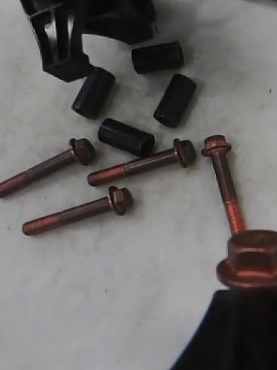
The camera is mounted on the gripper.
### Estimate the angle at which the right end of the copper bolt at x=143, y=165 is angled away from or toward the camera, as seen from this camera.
21 deg toward the camera

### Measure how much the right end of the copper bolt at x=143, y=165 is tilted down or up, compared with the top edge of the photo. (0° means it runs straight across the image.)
17 deg up

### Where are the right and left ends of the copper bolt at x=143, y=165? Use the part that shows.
x=194, y=149 and x=88, y=181

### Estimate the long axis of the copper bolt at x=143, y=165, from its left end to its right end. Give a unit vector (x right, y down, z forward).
(0.89, -0.27, -0.38)

